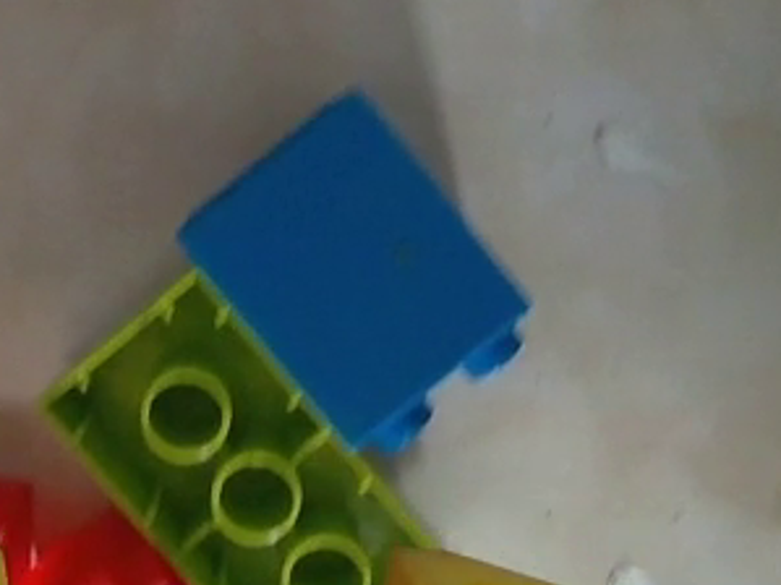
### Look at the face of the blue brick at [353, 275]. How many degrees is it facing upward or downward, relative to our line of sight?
Down by 6 deg.

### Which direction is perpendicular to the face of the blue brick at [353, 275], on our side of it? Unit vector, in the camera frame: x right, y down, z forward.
[0.16, 0.12, -0.98]

